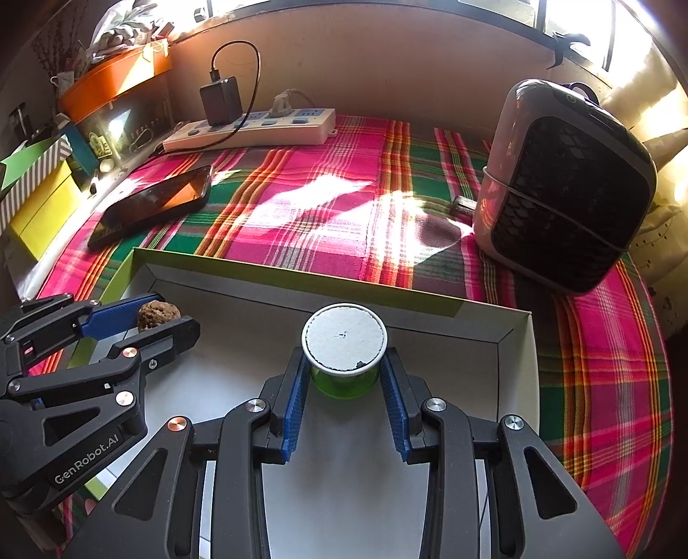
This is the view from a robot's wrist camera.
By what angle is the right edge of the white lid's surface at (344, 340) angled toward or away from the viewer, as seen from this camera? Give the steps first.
Normal (right, down, forward): [-0.01, -0.62, -0.78]
Result: 0°
